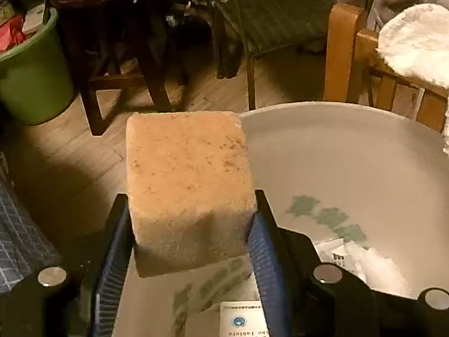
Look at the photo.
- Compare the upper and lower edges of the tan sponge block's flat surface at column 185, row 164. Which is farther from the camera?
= The upper edge
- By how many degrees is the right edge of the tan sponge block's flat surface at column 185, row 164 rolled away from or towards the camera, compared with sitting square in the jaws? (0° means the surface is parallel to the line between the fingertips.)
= Away from the camera by 5°
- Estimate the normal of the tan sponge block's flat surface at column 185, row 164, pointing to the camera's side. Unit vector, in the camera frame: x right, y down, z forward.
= (0.17, -0.52, -0.84)
